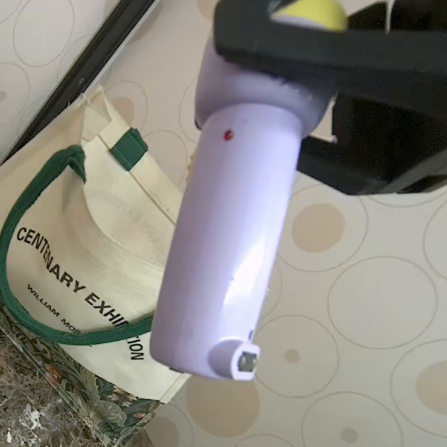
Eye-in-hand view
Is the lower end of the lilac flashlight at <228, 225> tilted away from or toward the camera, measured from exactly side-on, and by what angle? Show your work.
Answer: Ends: lower <194, 374>; upper <271, 40>
Axis, upper to lower (right, down, forward): [-0.18, 0.96, -0.22]
Result: 14 degrees toward.
